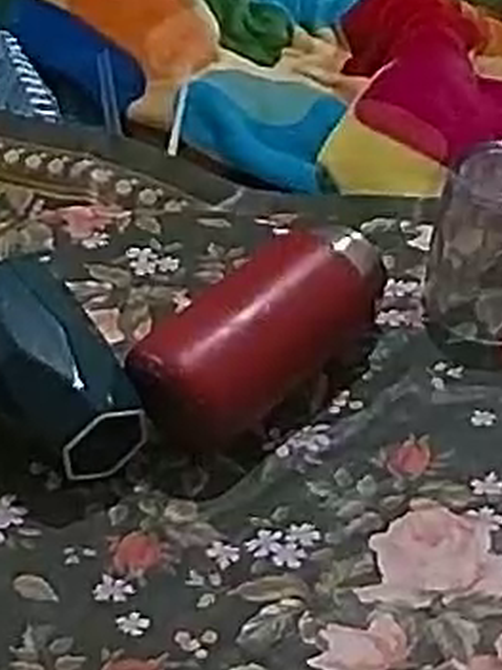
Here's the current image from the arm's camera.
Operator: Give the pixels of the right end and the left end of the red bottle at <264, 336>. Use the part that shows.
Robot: <374, 246> and <152, 423>
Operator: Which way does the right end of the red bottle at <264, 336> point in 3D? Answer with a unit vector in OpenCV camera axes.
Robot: (0.69, -0.58, 0.43)
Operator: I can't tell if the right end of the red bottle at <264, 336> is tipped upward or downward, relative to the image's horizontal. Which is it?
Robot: up
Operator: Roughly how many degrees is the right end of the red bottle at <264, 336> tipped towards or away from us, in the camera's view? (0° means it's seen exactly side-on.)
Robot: 27 degrees away
